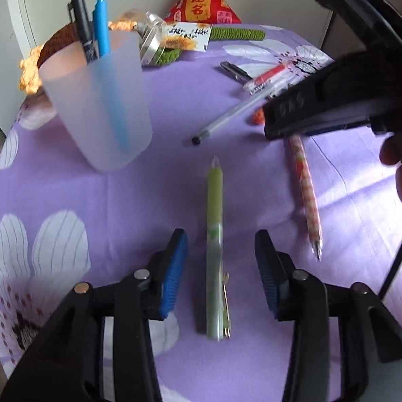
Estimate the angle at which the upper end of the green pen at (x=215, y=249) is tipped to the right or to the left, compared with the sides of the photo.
1° left

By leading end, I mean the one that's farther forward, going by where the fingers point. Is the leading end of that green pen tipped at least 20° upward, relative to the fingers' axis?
yep

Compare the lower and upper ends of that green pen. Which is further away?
upper

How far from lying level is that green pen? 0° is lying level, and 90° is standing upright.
0°

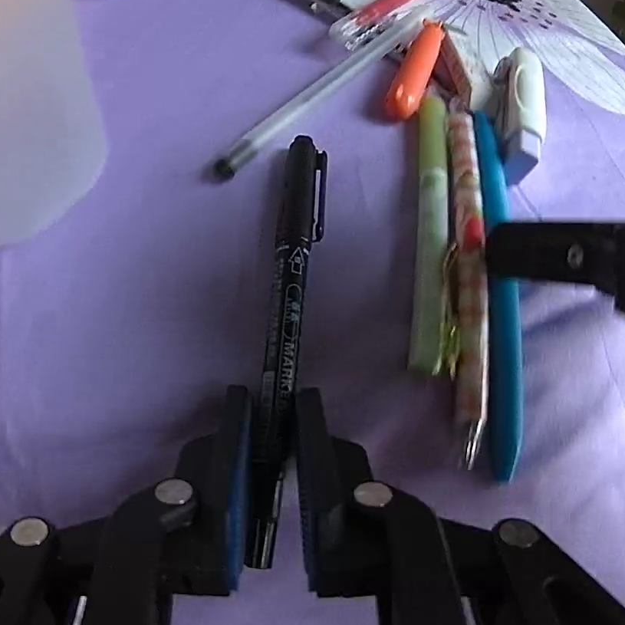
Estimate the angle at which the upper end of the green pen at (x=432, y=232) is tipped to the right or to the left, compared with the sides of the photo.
2° right

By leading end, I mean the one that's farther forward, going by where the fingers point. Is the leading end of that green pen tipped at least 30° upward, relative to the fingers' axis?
yep

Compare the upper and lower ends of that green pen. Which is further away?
upper

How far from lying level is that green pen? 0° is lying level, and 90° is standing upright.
0°

